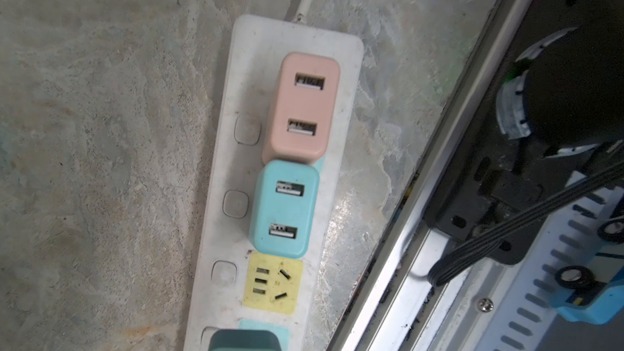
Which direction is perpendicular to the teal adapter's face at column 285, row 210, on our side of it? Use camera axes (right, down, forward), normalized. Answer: (0.26, -0.11, -0.96)
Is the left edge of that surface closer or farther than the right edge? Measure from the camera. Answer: Closer.
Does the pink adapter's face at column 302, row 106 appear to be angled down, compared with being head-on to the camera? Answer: No.
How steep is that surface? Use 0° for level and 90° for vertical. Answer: 2°.
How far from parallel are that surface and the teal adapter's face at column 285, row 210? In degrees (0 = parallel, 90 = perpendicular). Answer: 1°.
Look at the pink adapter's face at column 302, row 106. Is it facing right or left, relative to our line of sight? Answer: Right.
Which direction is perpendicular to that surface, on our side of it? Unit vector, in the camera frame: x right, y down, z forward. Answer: (0.24, -0.12, -0.96)
